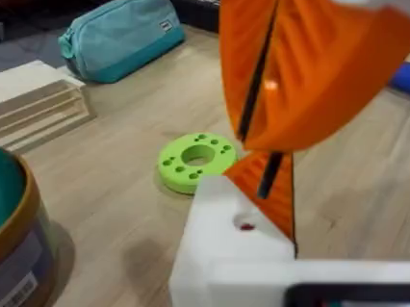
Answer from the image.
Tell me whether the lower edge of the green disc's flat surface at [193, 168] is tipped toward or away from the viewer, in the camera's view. Toward.
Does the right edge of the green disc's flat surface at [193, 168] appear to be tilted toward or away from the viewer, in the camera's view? Toward.
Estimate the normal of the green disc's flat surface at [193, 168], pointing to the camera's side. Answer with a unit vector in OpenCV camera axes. x=-0.10, y=-0.76, z=-0.64
